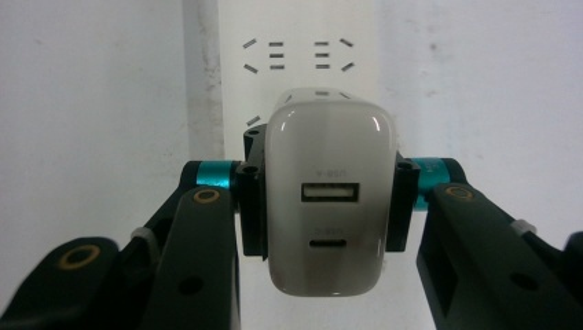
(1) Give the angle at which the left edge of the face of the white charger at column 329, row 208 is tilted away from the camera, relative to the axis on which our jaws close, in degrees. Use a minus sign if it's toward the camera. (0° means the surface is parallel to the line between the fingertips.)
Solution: 1
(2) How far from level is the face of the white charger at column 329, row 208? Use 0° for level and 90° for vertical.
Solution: 16°
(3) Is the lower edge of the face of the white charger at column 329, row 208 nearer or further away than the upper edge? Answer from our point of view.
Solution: Further away
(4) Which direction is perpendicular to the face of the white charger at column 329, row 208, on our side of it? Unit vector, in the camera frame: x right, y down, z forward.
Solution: x=0.00, y=0.24, z=-0.97
